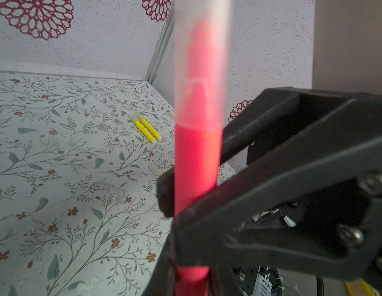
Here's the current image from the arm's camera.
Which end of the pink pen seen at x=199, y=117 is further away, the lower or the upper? Lower.
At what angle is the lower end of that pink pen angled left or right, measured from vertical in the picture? Left by 1 degree.
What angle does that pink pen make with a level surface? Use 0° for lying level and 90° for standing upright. 55 degrees.
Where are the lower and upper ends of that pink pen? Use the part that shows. x=197, y=215 and x=200, y=0
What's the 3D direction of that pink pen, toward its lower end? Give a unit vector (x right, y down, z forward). [0.00, 0.95, 0.31]
